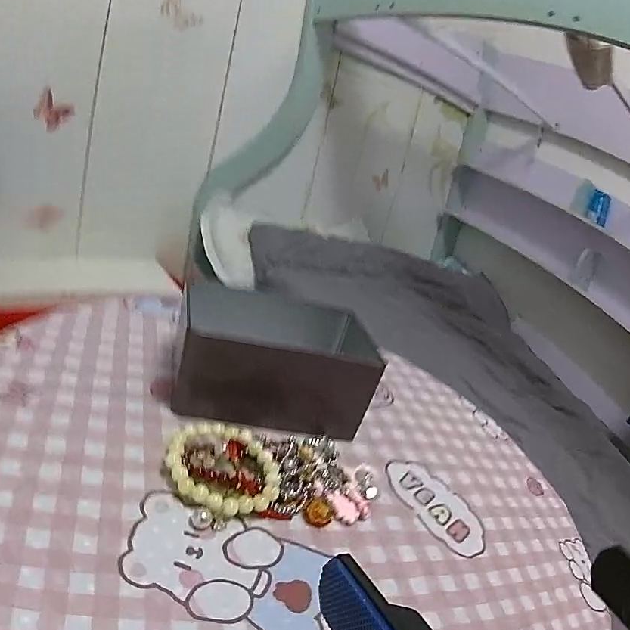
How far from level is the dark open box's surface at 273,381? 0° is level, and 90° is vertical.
90 degrees.
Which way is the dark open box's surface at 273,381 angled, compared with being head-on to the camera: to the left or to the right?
Right.
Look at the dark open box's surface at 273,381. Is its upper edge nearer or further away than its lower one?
Nearer.
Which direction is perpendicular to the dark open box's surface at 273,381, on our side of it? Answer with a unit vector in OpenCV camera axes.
x=0.25, y=0.41, z=-0.88
